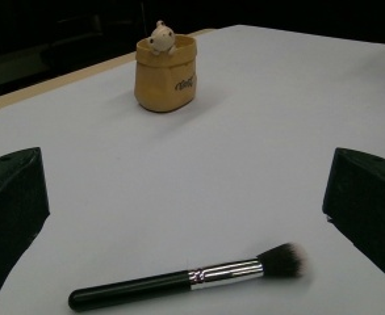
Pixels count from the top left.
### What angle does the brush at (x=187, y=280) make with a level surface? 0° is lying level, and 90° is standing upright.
0°

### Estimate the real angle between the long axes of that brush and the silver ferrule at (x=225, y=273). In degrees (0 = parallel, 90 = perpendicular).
1°

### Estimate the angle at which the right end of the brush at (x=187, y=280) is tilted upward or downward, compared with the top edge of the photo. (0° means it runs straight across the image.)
upward by 10°

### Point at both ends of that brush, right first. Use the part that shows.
(x=304, y=259) and (x=68, y=302)

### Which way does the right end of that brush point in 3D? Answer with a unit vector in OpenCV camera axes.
[0.97, -0.14, 0.19]

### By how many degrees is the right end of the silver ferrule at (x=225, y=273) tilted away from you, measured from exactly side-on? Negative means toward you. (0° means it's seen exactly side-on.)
12

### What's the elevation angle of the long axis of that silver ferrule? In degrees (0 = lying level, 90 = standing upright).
1°

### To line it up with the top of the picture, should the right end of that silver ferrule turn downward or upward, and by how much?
turn it downward by 10°

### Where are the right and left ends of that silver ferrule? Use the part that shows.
(x=262, y=266) and (x=189, y=279)

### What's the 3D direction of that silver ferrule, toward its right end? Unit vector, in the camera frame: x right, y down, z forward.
[0.98, -0.14, 0.17]

